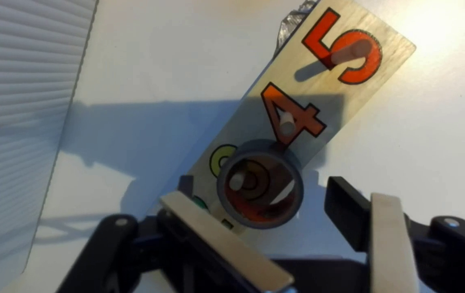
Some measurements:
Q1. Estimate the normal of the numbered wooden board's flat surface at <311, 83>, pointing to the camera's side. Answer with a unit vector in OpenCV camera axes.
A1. [-0.19, 0.21, -0.96]

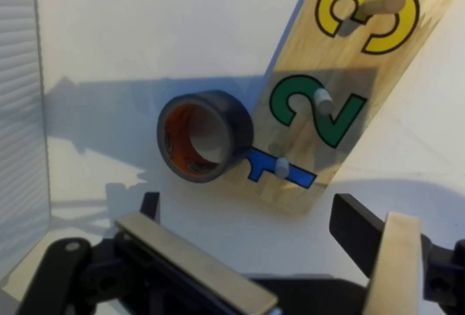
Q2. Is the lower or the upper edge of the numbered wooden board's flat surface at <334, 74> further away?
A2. the lower edge

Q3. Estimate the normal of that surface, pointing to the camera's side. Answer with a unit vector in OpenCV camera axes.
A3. [-0.17, 0.38, -0.91]

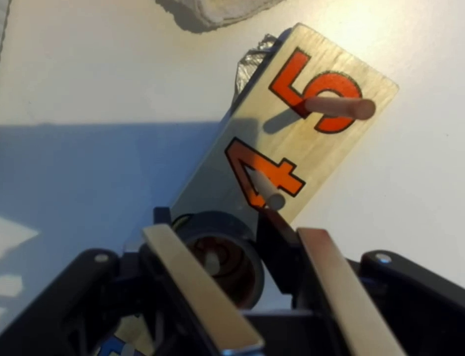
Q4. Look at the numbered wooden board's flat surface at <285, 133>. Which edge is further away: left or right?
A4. the right edge

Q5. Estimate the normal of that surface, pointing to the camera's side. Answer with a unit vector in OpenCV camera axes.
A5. [0.07, 0.24, -0.97]

